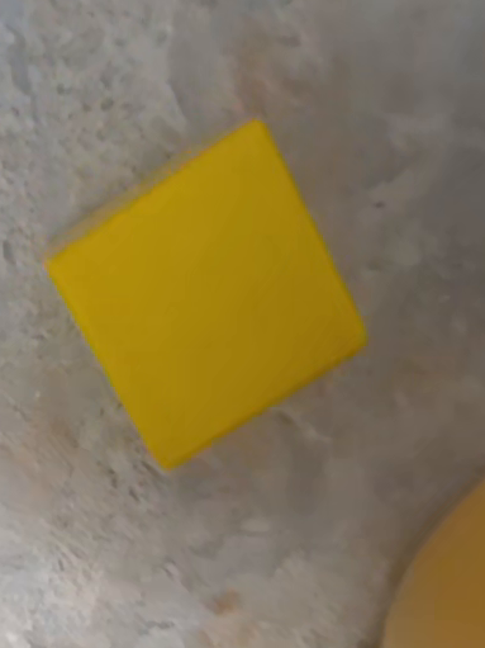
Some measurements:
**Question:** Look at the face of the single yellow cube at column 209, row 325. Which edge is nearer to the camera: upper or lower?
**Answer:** upper

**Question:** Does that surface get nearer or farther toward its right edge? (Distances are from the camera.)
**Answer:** farther

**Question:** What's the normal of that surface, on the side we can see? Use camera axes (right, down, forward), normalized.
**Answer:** x=0.23, y=0.14, z=-0.96

